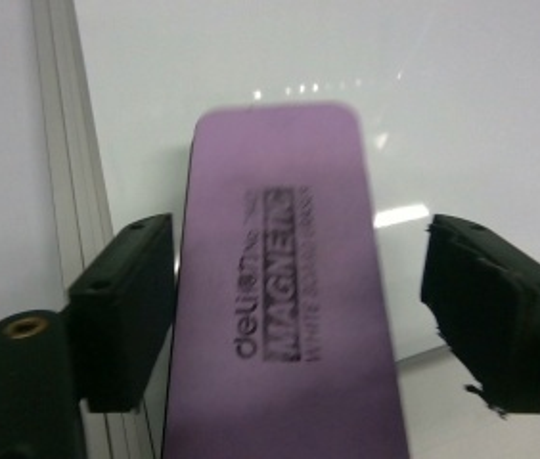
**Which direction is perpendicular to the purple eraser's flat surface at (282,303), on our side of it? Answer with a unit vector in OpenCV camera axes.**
(0.00, -0.48, -0.88)

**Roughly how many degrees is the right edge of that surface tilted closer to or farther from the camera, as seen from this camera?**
farther from the camera by 2°

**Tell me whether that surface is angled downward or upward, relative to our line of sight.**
upward

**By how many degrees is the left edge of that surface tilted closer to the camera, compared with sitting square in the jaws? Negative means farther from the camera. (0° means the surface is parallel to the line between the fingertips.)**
-1

